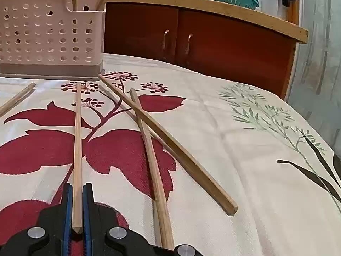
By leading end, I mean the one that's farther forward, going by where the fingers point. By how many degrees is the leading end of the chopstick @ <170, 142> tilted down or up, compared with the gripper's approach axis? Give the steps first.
Ends: upper <99, 75>; lower <234, 213>
Axis, lower to upper (right, down, forward): (-0.57, -0.50, 0.65)
Fingers: (-0.40, -0.22, 0.89)
Result: up by 18 deg
